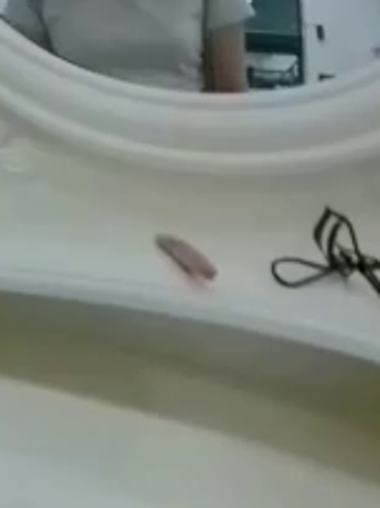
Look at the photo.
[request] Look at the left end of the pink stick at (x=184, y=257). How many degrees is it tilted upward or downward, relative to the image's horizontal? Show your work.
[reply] Ends: left (x=157, y=235); right (x=212, y=281)
Result: upward by 40 degrees
